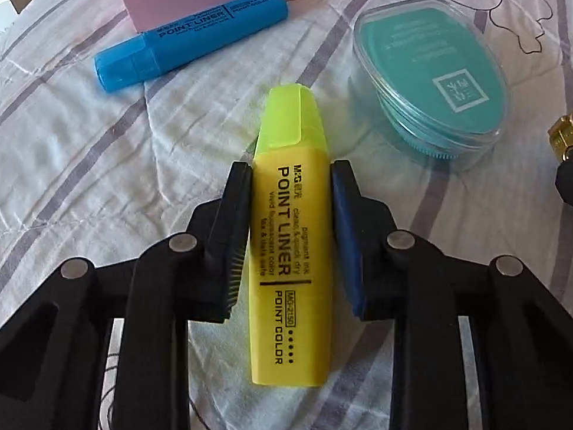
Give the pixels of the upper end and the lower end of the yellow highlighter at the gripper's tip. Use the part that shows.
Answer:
(292, 84) and (289, 388)
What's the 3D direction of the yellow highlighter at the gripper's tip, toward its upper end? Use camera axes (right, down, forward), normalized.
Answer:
x=0.01, y=-0.97, z=0.26
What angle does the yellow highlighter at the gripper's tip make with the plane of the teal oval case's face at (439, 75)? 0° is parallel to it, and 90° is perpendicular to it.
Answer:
6°
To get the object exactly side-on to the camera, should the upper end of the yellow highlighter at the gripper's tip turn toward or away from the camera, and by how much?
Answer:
turn it 13° toward the camera
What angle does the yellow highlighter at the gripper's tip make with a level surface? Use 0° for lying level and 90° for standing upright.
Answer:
7°
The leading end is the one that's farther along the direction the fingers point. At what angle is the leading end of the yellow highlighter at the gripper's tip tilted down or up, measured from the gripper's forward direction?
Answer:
39° up
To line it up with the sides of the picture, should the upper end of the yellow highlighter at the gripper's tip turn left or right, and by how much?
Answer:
turn it 1° left
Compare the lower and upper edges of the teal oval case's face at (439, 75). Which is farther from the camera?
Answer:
the upper edge
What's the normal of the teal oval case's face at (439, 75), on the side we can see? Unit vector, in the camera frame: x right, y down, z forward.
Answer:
x=-0.09, y=-0.35, z=-0.93
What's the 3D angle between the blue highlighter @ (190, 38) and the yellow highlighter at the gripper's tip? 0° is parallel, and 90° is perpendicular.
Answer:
58°
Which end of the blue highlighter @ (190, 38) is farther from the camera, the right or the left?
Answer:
the right end
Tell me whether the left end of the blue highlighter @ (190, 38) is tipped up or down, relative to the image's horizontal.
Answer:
down
